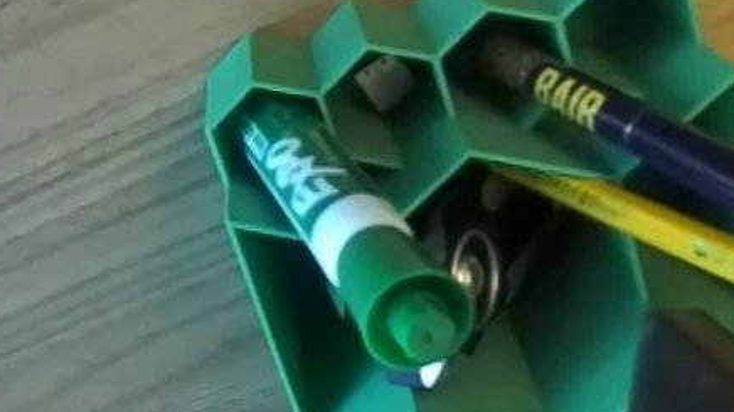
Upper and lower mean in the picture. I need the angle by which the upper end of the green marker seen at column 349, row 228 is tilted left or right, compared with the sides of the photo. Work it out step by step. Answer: Ends: upper column 258, row 99; lower column 442, row 361
Result: left by 35°
